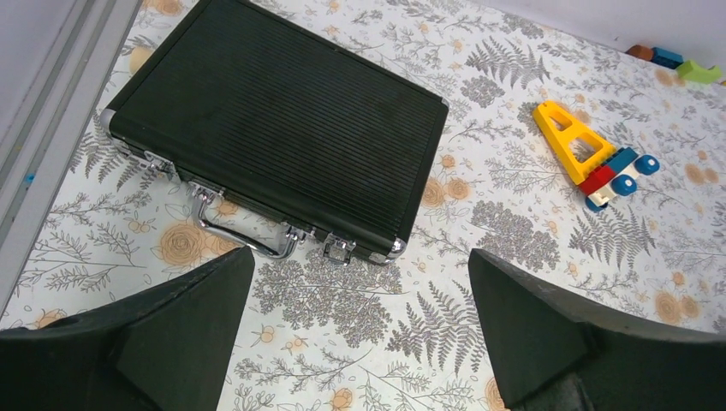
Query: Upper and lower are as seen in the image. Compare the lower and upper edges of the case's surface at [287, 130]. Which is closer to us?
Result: lower
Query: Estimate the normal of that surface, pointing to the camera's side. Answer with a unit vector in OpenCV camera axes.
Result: x=0.26, y=-0.36, z=-0.90
